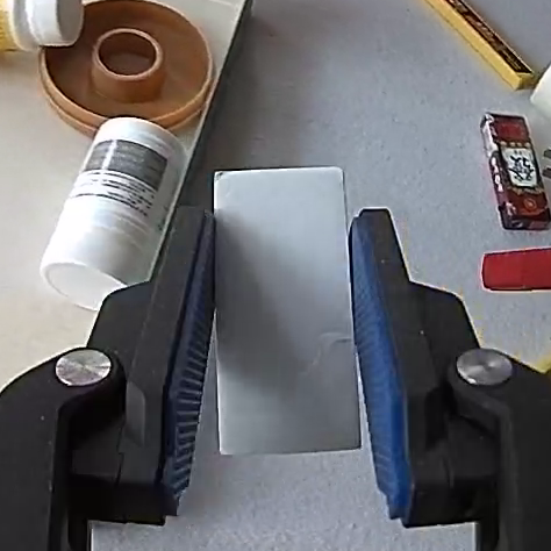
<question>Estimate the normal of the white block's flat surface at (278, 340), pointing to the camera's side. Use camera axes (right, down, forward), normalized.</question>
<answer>x=-0.06, y=0.03, z=-1.00</answer>
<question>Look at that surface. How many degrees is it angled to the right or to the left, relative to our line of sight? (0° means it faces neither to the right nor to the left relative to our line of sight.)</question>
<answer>left by 3 degrees</answer>
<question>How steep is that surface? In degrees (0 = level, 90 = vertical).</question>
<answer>32 degrees</answer>
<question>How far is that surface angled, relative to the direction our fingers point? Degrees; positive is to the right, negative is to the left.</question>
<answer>-5</answer>
